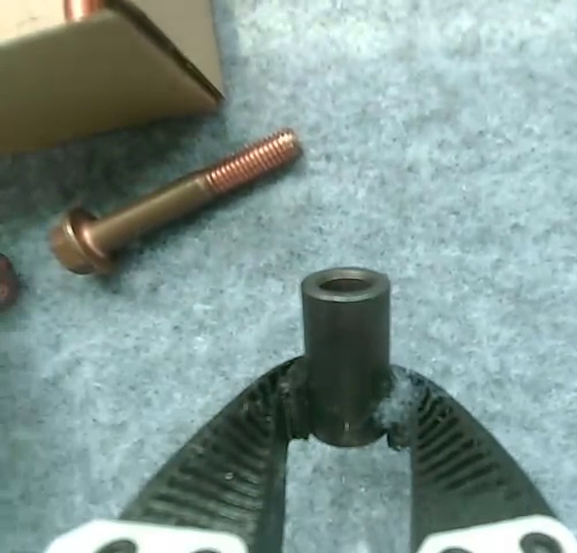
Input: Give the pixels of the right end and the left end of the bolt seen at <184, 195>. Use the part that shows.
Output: <298, 139> and <57, 258>
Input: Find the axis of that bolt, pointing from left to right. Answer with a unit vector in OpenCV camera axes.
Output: (0.88, -0.44, -0.16)
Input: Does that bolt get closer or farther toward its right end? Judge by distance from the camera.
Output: closer
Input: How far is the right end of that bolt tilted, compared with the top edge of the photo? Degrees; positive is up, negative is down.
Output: 26
